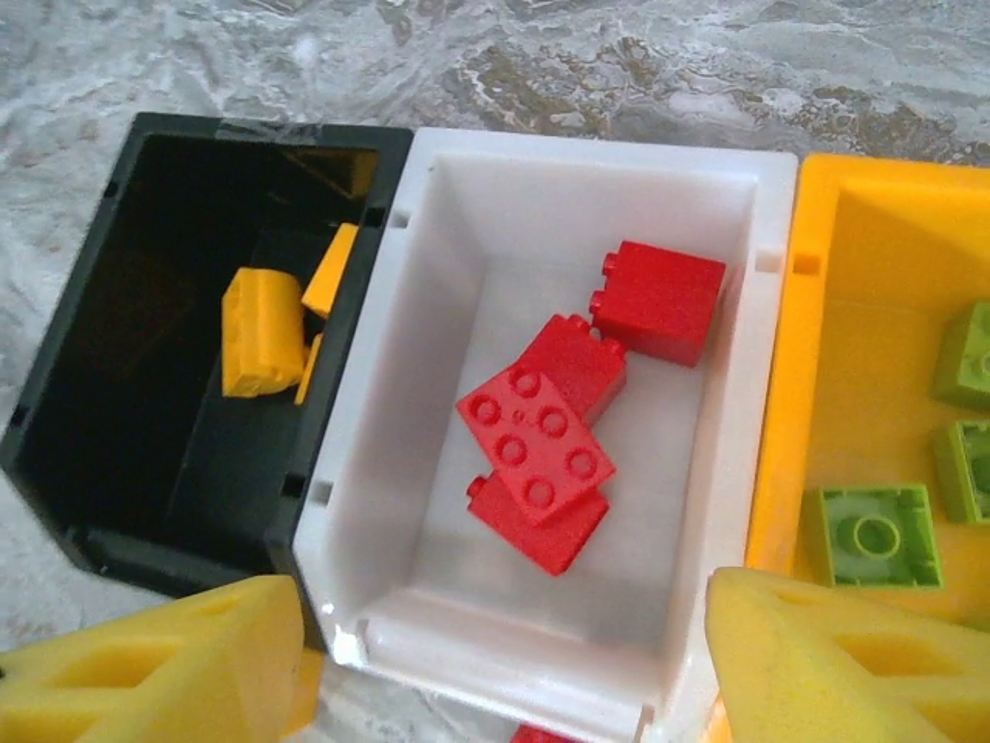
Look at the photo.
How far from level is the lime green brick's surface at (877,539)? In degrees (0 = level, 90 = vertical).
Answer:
1 deg
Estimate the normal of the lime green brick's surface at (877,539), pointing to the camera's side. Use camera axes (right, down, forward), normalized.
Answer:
[-0.24, -0.27, -0.93]
